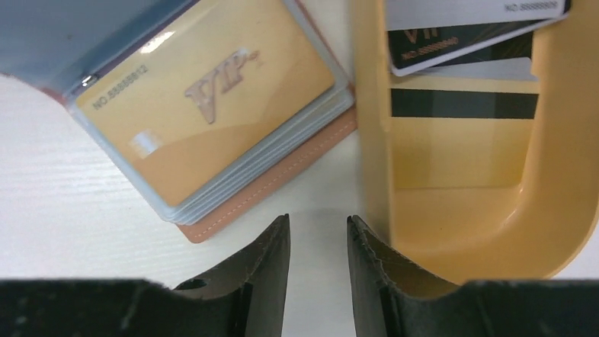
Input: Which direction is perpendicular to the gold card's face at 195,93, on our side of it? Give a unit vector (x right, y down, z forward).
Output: (0.08, 0.19, -0.98)
